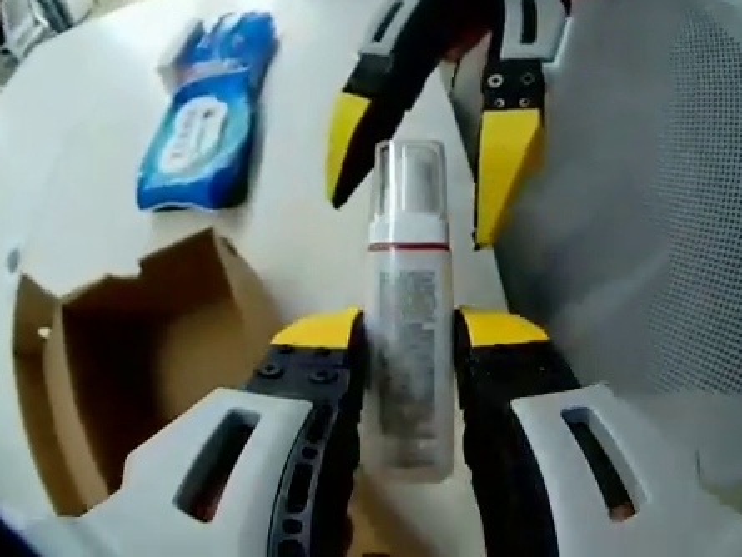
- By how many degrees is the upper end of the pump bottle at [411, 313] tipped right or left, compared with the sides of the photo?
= 2° left
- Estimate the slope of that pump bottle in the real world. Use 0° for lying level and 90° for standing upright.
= 11°
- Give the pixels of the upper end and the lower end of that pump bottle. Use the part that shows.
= [406, 138] and [416, 482]
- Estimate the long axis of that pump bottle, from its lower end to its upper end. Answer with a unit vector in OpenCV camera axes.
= x=0.01, y=-0.99, z=0.16
